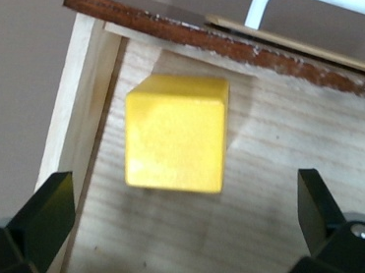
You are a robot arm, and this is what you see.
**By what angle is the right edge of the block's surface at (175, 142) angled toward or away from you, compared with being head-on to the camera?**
11° toward

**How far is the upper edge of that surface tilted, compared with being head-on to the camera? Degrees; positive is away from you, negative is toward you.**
-24

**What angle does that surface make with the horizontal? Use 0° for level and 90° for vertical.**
3°

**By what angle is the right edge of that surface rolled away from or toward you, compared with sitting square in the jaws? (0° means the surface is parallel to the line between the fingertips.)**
6° toward

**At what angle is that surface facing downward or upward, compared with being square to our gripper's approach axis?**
1° down

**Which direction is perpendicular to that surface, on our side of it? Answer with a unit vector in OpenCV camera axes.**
[-0.16, 0.38, -0.91]

